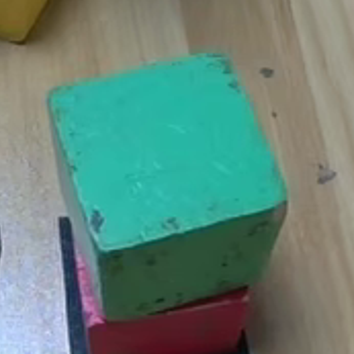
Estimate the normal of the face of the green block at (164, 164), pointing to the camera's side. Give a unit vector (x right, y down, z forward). [0.03, -0.54, -0.84]
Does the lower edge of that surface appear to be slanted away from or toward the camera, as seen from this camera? toward the camera
